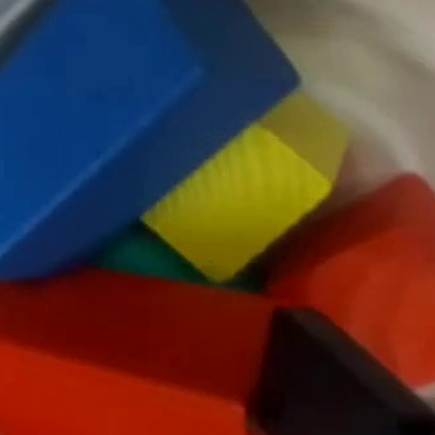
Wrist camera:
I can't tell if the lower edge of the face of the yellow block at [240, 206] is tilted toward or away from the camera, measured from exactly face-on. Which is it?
away

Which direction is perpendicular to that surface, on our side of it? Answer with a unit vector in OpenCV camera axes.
[-0.04, 0.43, -0.90]

